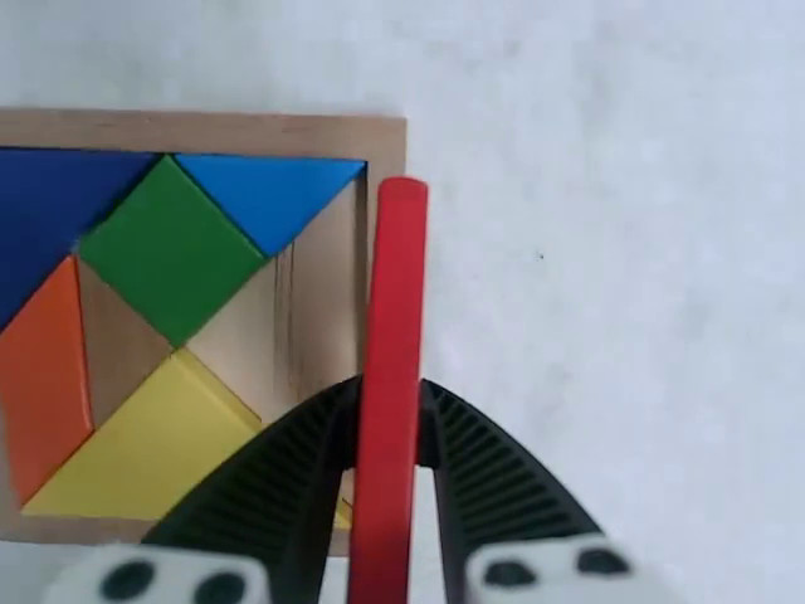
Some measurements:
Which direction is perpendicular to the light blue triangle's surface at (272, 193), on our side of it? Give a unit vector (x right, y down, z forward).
[-0.03, 0.24, -0.97]
